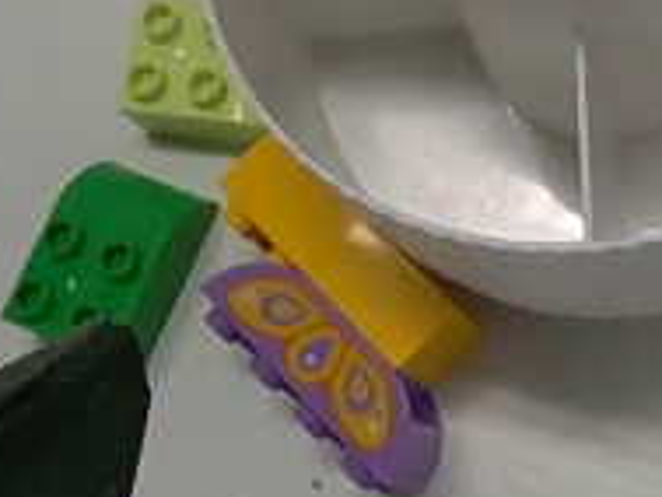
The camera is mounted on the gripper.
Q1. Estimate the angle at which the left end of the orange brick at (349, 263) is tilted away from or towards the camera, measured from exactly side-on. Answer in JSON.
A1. {"direction": "away", "degrees": 21}

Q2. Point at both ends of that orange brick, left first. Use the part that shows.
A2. (235, 163) and (462, 361)

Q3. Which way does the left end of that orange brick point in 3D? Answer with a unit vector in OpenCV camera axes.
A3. [-0.69, -0.61, 0.38]

